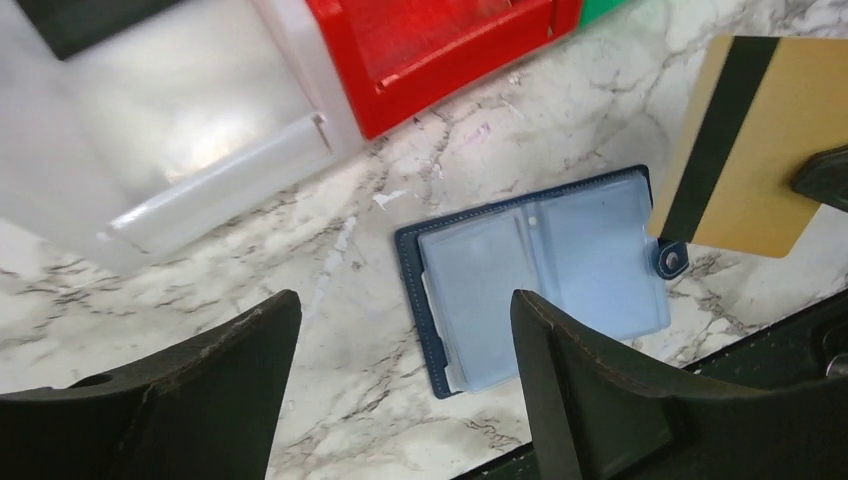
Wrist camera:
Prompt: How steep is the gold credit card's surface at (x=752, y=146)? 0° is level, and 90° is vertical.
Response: 37°

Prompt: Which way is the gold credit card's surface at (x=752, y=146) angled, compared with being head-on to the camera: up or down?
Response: down

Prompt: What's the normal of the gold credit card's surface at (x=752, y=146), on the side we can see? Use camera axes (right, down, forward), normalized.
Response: (-0.19, 0.58, -0.79)

